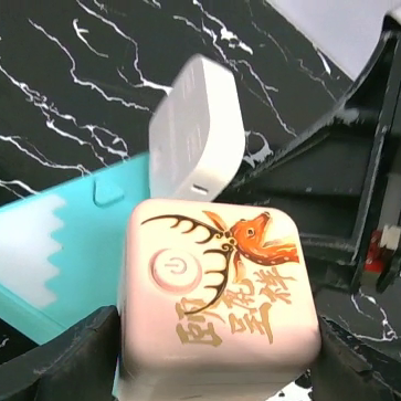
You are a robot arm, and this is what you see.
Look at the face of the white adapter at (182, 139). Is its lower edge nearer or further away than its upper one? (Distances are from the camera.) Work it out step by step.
Normal (right, down, forward): [-0.81, -0.18, -0.55]
Result: Nearer
